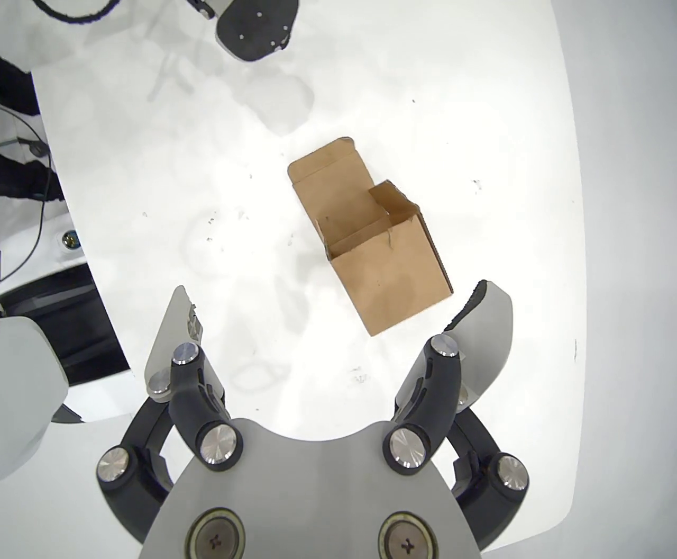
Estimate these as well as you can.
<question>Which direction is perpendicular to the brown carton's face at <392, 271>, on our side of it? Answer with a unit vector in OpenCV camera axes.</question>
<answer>x=0.06, y=0.20, z=-0.98</answer>
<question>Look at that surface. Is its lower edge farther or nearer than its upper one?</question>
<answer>Farther.</answer>
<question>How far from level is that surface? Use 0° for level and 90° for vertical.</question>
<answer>1°.</answer>
